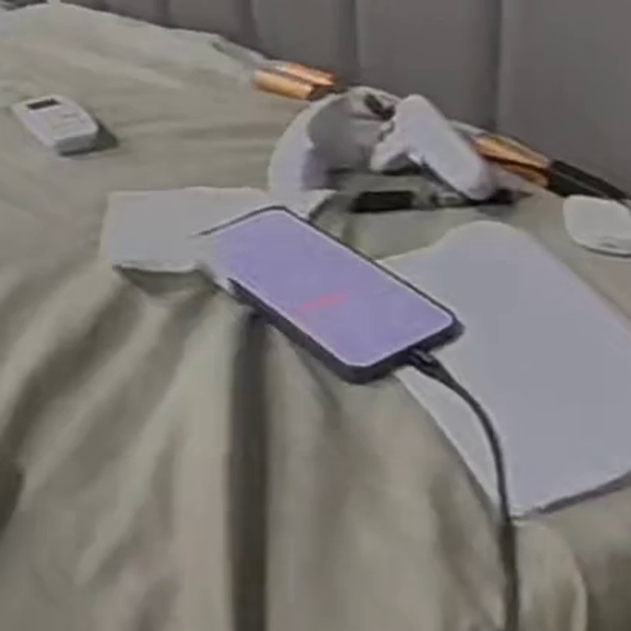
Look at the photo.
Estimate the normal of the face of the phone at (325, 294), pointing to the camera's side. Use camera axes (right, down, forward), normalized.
x=0.01, y=-0.84, z=-0.55

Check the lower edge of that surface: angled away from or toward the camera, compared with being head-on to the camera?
Toward the camera.

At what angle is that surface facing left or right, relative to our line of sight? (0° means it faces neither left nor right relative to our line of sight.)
1 degree right.

